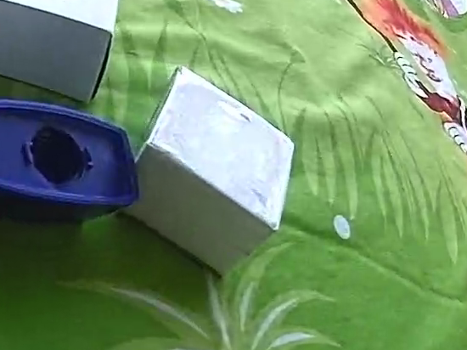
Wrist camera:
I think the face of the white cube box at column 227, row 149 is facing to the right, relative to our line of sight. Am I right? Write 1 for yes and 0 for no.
1

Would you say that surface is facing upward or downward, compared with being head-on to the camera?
upward

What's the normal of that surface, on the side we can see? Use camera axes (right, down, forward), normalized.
(0.49, -0.52, -0.70)

